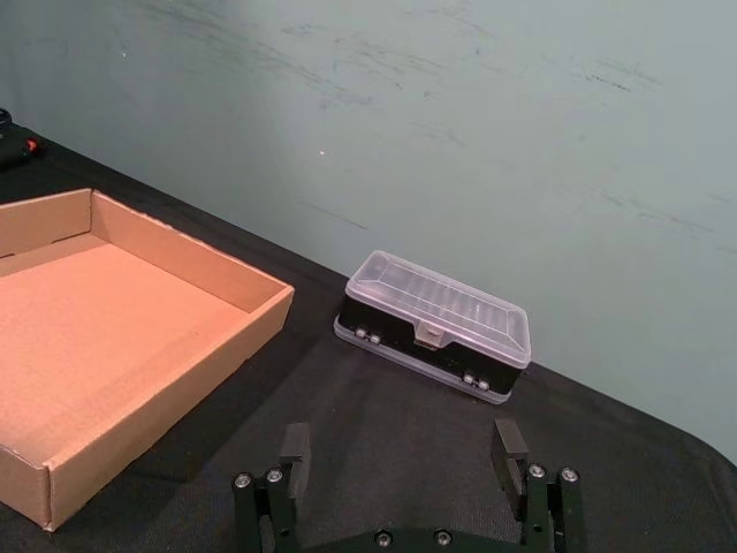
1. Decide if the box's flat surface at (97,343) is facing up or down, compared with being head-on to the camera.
Up
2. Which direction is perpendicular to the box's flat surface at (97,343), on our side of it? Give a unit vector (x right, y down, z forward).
[0.31, -0.85, -0.44]
